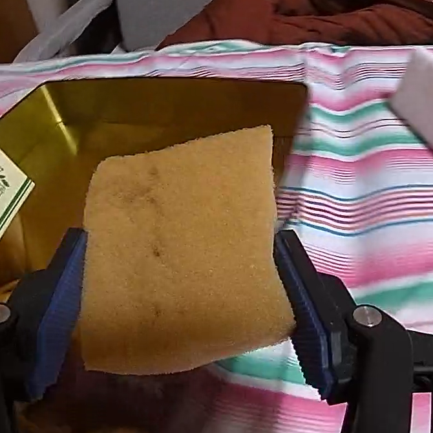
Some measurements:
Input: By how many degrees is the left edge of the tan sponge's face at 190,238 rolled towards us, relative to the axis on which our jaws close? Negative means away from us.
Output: -11
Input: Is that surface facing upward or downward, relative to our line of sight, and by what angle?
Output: Up by 26 degrees.
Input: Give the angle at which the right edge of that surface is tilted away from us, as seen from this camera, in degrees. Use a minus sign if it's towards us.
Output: -10
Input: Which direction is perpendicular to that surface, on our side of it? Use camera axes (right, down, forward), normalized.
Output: x=-0.11, y=-0.47, z=-0.87
